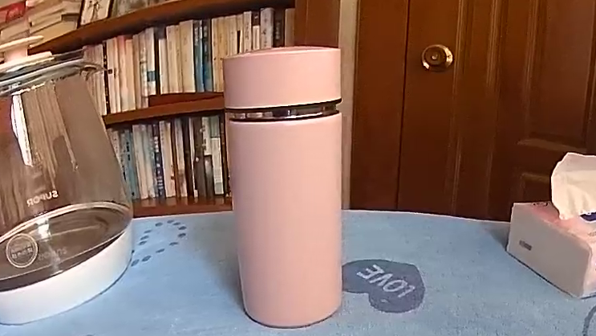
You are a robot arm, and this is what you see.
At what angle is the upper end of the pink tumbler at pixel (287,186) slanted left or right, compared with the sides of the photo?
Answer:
left by 3 degrees
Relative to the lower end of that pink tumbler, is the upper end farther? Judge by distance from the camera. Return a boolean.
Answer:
false
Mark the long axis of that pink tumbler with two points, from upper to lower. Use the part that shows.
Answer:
(282,47) and (296,326)
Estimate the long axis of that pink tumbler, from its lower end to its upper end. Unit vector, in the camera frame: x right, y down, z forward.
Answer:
(-0.05, -0.97, -0.24)
